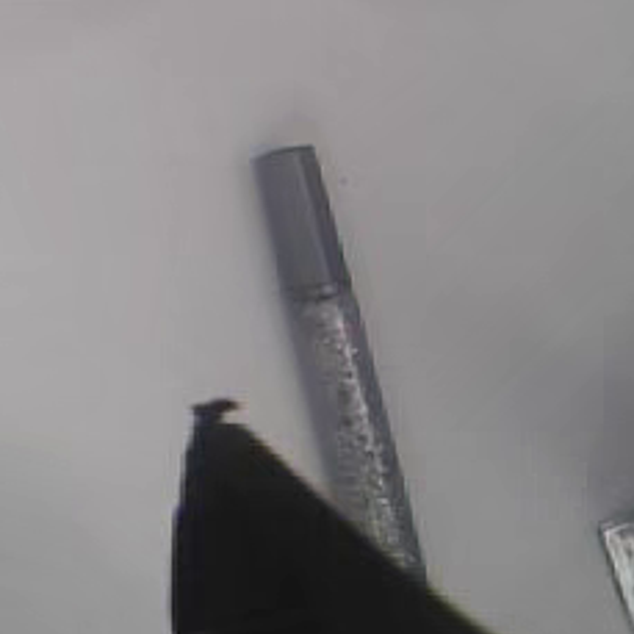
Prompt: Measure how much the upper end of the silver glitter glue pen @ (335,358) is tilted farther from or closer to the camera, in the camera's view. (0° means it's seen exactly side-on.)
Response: 11° closer.

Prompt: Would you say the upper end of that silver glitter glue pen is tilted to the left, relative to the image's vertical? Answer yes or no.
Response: Yes.

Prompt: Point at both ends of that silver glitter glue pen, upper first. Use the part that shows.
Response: (280,150) and (394,581)

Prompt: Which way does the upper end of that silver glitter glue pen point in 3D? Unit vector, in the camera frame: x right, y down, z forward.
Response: [-0.22, -0.96, -0.16]

